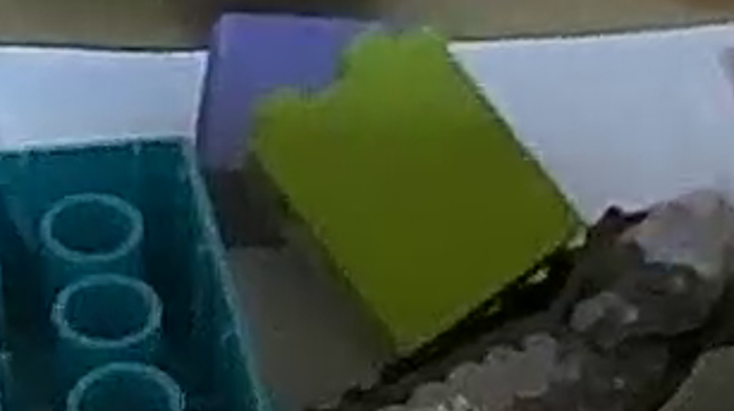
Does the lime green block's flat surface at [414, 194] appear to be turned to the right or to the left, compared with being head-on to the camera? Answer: Right.
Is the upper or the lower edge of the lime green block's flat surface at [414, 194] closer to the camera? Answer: Lower.
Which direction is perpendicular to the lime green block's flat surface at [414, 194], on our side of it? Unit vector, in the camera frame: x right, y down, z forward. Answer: [0.11, -0.25, -0.96]
